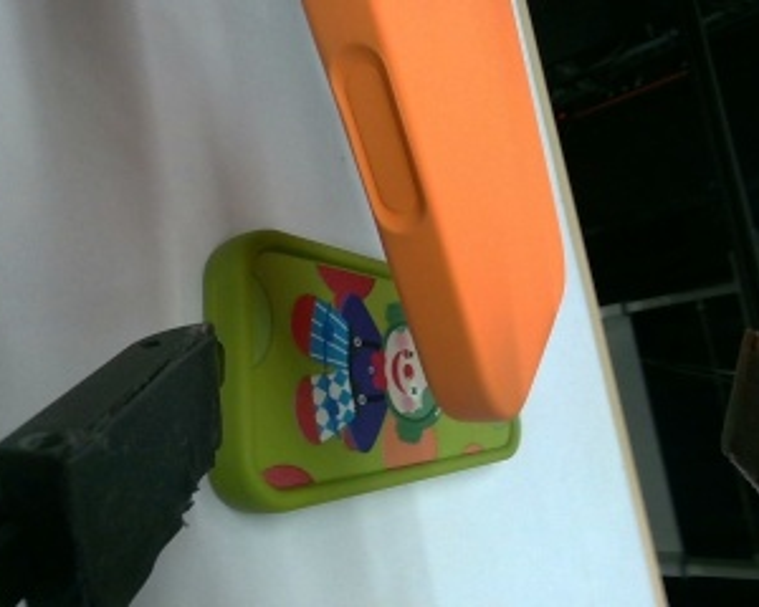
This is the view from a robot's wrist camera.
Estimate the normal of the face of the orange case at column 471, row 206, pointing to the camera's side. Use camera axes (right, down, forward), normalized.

x=0.84, y=-0.12, z=-0.53

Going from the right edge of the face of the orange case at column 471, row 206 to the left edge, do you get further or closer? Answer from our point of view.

Closer

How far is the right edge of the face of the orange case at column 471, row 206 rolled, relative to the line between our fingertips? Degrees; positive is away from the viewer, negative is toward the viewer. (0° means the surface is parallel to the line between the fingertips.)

61

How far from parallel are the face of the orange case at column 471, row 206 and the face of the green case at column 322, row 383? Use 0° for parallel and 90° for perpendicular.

7 deg

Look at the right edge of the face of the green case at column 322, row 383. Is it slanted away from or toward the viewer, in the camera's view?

Away from the viewer

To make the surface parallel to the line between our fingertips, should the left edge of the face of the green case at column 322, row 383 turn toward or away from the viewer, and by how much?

Turn it 54 deg away from the viewer

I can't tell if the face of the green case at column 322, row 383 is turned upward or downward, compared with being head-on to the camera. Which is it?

Upward

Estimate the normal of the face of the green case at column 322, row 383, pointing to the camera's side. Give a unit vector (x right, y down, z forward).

x=0.78, y=-0.19, z=-0.60

